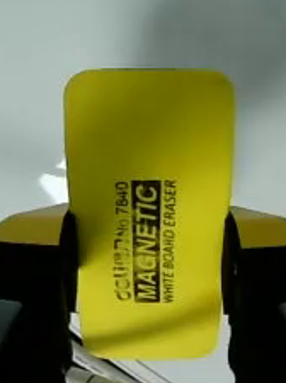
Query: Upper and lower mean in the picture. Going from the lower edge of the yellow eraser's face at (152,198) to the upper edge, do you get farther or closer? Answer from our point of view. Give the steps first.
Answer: Normal (right, down, forward): x=-0.01, y=0.29, z=-0.96
Result: Closer
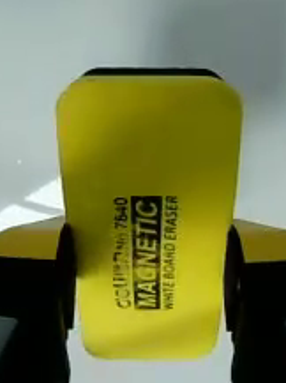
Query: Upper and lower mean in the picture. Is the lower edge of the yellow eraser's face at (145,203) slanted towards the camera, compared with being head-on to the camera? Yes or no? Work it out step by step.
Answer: Normal (right, down, forward): x=-0.05, y=0.37, z=-0.93
Result: No
